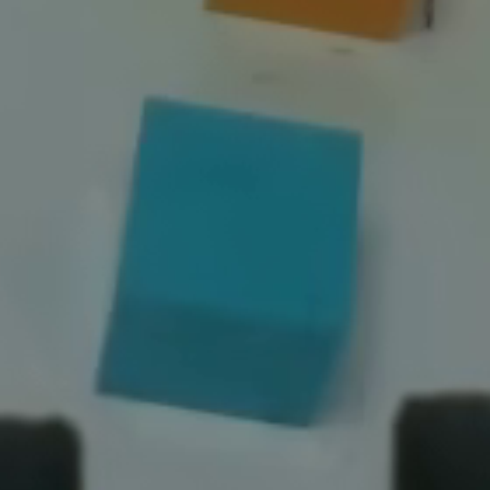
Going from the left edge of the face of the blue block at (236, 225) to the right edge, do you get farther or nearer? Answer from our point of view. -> Farther.
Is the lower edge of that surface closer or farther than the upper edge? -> Closer.
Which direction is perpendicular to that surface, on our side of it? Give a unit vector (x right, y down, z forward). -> [0.14, -0.42, -0.90]
